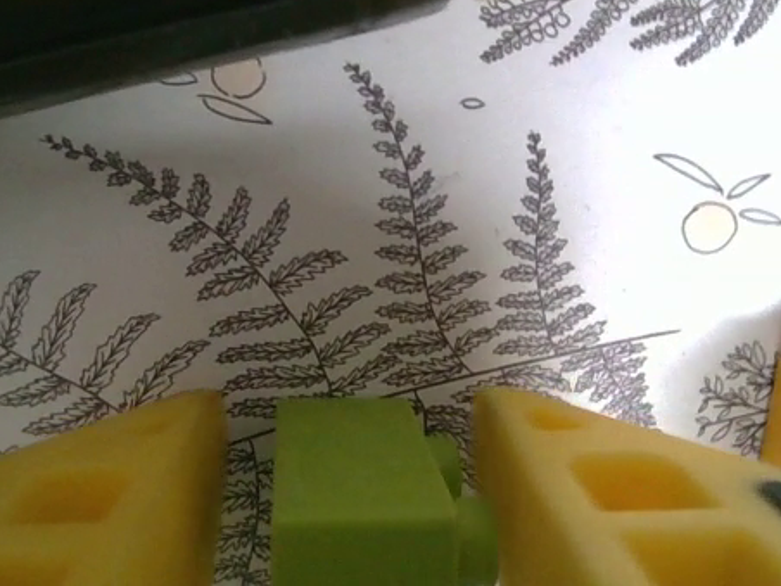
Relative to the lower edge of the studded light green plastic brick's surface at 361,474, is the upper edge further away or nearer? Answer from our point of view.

further away

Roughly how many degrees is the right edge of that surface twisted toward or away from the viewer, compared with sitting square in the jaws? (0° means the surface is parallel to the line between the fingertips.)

toward the viewer by 1 degree

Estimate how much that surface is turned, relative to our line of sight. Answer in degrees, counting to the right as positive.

-2

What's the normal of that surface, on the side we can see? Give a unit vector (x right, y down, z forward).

(-0.02, -0.96, -0.26)

